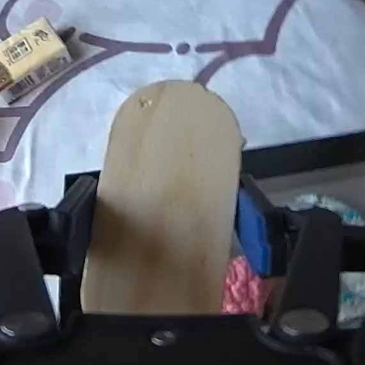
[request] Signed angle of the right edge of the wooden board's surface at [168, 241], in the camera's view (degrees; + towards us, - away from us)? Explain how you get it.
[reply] Normal (right, down, forward): [-0.07, -0.19, -0.98]
Result: 6
